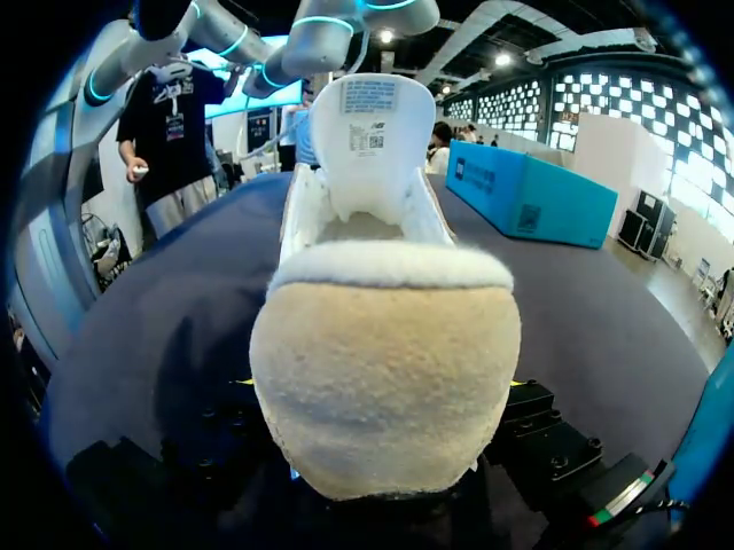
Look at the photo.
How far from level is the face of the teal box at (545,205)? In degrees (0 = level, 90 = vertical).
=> 90°
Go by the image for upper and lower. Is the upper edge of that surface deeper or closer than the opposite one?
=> Closer
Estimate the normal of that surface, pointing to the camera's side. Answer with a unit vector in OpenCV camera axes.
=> [0.01, 0.56, -0.83]
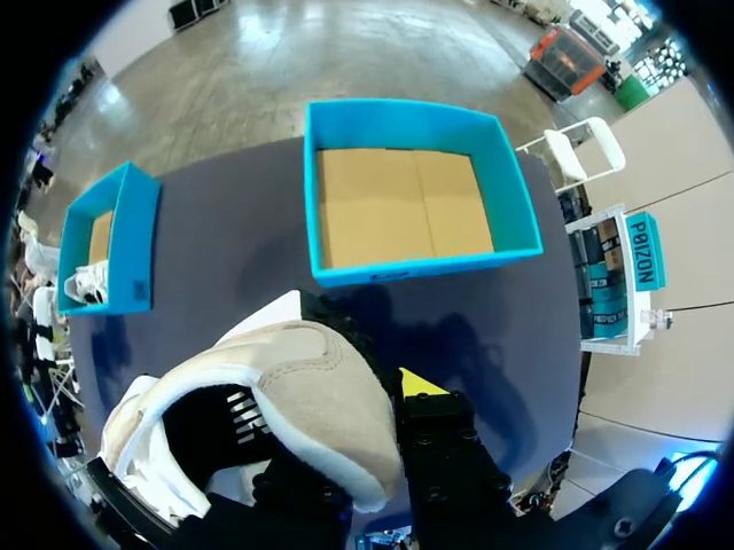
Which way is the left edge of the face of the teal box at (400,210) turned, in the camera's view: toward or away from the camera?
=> Toward the camera
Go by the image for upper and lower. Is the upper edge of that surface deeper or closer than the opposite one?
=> Deeper
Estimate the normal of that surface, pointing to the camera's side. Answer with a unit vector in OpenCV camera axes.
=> [0.12, -0.13, -0.98]
